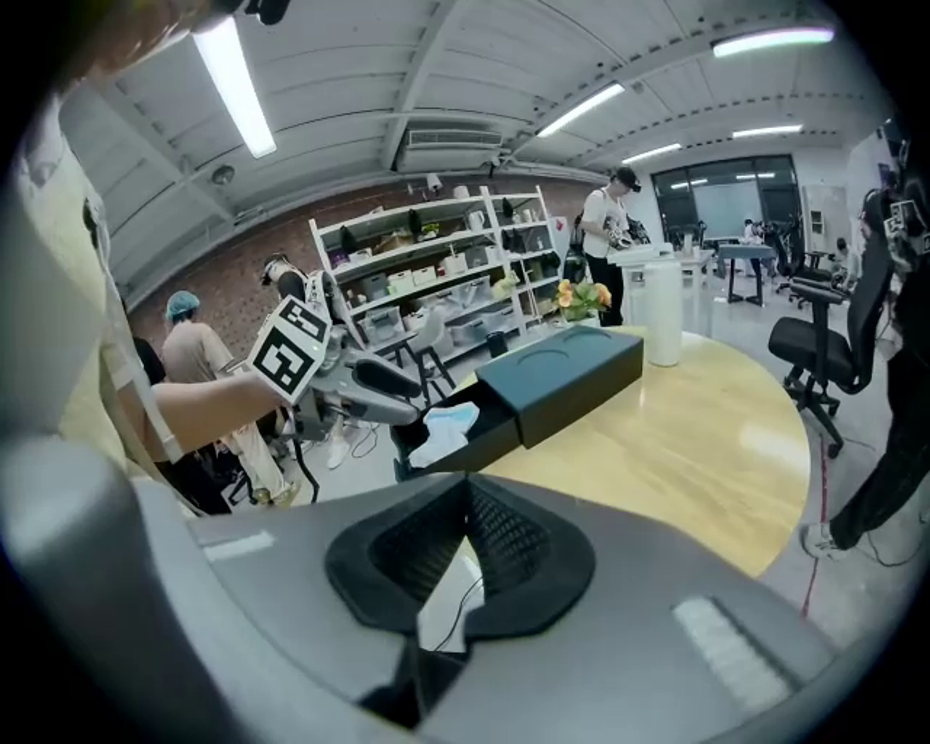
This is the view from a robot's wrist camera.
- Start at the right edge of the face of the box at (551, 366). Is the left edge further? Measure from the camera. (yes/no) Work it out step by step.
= Normal (right, down, forward): [-0.30, -0.87, -0.40]
Result: yes
